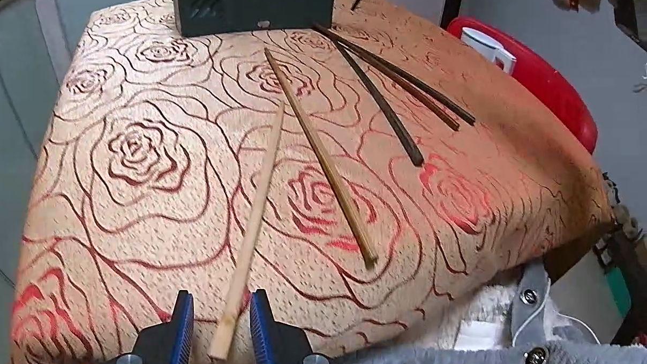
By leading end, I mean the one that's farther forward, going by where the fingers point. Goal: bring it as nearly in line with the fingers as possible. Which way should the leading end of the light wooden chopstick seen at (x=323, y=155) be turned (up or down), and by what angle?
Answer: Turn it down by 35 degrees
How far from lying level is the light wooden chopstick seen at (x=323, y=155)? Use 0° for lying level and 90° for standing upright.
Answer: 0 degrees
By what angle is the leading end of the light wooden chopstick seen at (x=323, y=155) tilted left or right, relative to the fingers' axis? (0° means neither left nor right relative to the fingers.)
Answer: Left by 7 degrees
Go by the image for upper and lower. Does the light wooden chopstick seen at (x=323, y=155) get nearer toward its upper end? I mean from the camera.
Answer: Nope
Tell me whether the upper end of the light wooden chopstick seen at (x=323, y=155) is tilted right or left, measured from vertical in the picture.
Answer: Left
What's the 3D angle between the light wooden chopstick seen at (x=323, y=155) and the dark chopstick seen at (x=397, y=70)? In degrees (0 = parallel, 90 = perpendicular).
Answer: 25 degrees
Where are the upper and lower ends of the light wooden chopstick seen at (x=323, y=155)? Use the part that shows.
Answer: (x=263, y=50) and (x=373, y=266)
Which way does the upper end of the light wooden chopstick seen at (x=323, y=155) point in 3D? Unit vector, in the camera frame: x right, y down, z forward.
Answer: x=-0.31, y=-0.69, z=0.66
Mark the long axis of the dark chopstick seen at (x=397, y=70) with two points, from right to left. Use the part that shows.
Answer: (x=475, y=122) and (x=313, y=28)
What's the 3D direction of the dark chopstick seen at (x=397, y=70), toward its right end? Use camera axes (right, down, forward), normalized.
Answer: x=0.67, y=0.60, z=-0.44
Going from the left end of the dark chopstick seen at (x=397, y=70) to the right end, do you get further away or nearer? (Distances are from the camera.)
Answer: Nearer
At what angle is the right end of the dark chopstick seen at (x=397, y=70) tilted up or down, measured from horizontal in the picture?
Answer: Down by 30 degrees
